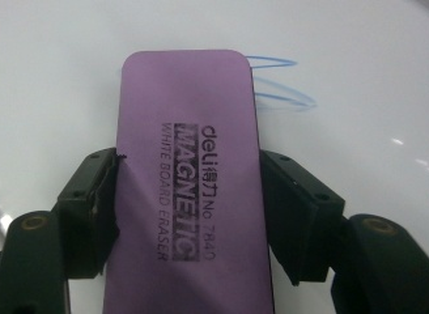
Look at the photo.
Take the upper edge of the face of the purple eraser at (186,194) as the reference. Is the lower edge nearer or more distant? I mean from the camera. Nearer
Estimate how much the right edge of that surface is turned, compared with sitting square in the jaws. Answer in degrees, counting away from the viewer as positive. -4
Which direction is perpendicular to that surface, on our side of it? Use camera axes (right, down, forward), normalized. [0.12, -0.27, -0.95]
